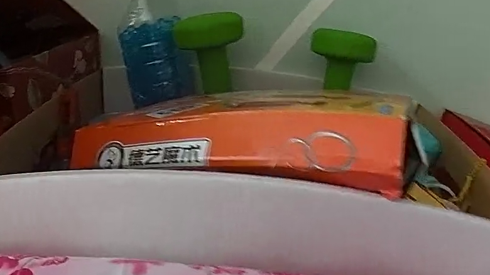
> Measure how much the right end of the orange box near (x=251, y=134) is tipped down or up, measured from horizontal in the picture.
0 degrees
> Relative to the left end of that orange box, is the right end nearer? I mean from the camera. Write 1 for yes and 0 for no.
1
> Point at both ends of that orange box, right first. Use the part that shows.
(x=432, y=149) and (x=70, y=149)
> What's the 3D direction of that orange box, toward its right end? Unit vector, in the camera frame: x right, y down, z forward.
[0.91, 0.01, -0.40]
